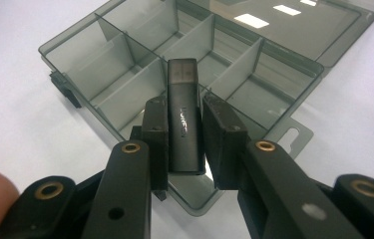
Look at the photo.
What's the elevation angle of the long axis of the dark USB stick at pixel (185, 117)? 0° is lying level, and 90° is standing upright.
2 degrees

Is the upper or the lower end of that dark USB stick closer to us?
lower

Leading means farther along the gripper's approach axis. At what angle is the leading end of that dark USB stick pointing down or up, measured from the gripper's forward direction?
45 degrees up

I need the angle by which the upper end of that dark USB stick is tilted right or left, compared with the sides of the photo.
2 degrees left

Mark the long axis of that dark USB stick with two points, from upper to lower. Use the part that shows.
(182, 59) and (187, 174)

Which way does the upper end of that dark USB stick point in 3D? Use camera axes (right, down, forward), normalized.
x=-0.04, y=-0.89, z=0.45

